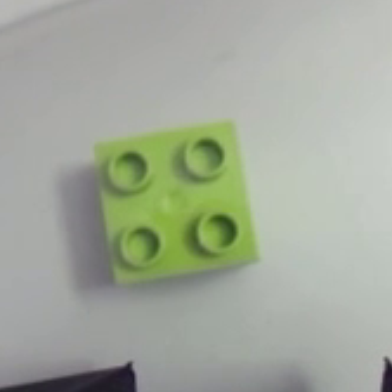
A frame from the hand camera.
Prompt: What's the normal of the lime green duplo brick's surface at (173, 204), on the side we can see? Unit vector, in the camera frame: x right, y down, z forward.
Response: (0.00, -0.04, -1.00)

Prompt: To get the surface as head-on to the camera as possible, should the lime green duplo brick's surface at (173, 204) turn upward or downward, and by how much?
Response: turn it downward by 2 degrees

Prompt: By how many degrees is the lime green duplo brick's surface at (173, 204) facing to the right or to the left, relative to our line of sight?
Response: to the left by 3 degrees

